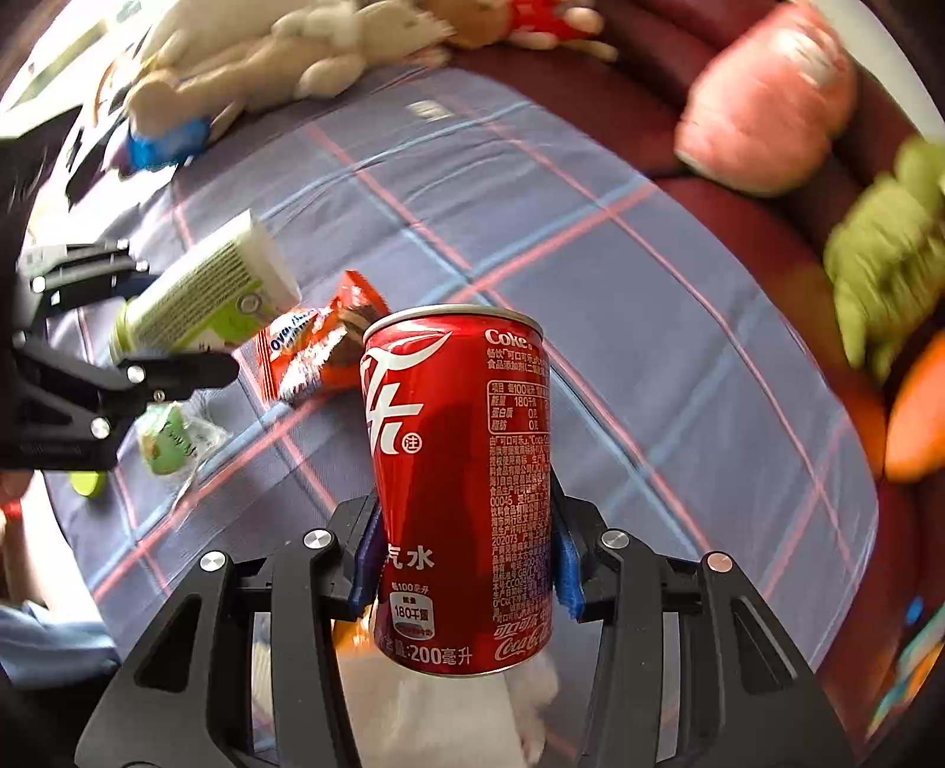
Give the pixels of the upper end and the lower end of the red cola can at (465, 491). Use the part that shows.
(461, 304) and (469, 675)
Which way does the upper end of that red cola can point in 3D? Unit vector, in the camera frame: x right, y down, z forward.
(-0.02, -0.99, 0.13)
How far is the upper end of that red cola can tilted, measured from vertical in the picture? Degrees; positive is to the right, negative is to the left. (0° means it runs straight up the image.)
-1
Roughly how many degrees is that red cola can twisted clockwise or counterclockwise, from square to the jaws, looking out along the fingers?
1 degree CCW
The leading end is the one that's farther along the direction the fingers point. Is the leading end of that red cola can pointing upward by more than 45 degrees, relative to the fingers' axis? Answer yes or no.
yes
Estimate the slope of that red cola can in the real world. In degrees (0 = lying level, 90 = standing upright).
11 degrees
